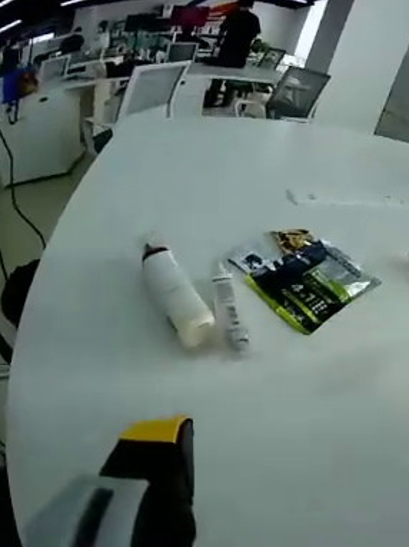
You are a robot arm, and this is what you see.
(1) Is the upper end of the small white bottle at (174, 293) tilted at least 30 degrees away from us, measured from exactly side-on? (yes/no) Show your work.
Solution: Ends: upper (146, 244); lower (205, 340)
Axis, lower to upper (right, down, forward): (-0.48, -0.60, 0.64)
Result: yes
